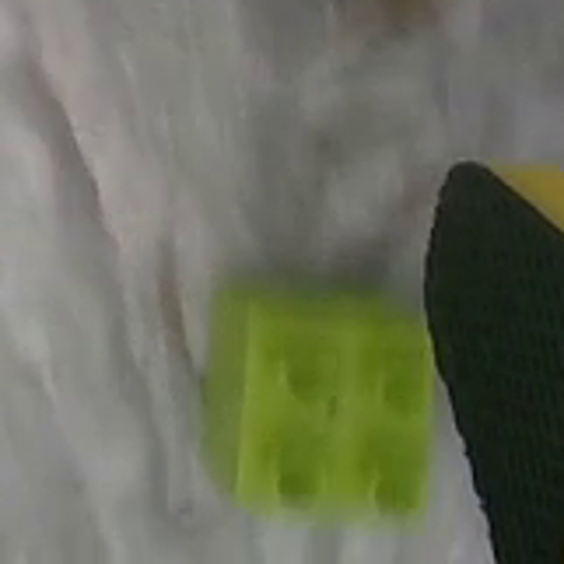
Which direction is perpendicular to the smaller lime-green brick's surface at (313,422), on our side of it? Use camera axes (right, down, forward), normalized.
[0.30, 0.18, -0.94]
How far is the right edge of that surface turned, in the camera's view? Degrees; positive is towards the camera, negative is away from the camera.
-19
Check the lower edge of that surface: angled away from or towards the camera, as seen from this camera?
Away.
